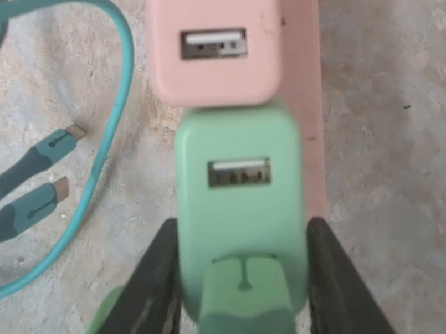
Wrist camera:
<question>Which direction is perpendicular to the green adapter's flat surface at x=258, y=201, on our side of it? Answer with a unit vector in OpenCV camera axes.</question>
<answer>(-0.02, 0.33, -0.94)</answer>
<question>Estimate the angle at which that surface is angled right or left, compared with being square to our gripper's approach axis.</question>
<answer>2 degrees right</answer>
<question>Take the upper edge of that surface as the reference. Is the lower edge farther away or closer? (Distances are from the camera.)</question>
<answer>Farther away</answer>
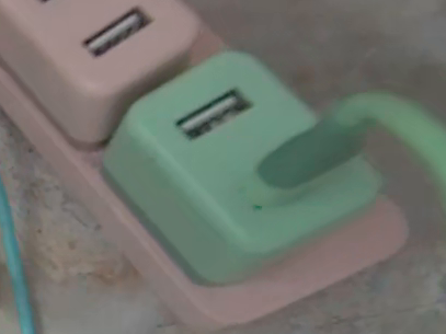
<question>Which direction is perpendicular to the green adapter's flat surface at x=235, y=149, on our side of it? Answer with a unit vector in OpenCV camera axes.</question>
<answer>(0.20, -0.24, -0.95)</answer>
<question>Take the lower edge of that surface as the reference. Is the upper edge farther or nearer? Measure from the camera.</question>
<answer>Farther</answer>
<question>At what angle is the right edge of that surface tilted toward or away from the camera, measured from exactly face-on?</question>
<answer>12 degrees away</answer>
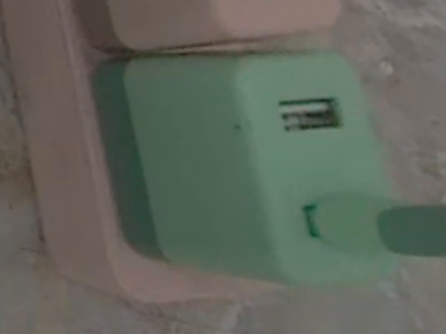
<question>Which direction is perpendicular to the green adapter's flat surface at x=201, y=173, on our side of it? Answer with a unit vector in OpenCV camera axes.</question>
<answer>(-0.75, 0.16, -0.65)</answer>
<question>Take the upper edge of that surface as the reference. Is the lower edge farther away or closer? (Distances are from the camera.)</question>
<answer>Farther away</answer>
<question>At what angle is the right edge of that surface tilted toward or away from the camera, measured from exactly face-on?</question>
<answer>50 degrees toward</answer>
